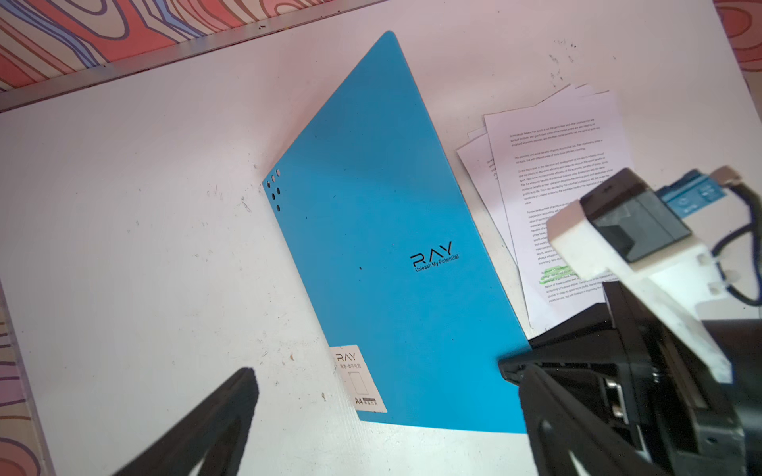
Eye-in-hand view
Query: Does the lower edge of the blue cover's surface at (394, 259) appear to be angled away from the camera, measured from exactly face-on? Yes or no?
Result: yes
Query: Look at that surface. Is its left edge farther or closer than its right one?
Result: farther
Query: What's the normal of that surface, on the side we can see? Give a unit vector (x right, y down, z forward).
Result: (-0.61, 0.28, -0.74)
